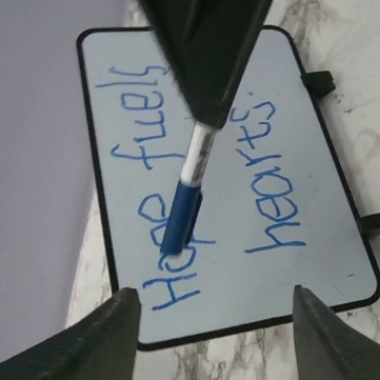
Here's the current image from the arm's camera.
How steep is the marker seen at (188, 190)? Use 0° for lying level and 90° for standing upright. 21°
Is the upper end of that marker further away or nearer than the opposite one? nearer
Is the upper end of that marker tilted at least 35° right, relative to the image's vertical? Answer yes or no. no
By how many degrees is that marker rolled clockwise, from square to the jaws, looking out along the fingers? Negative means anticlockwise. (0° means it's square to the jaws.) 16
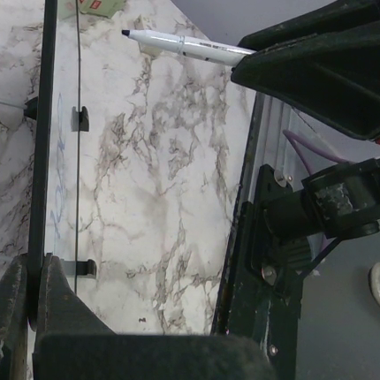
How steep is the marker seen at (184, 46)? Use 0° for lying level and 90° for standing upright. 24°
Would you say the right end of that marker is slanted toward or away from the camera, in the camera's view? away
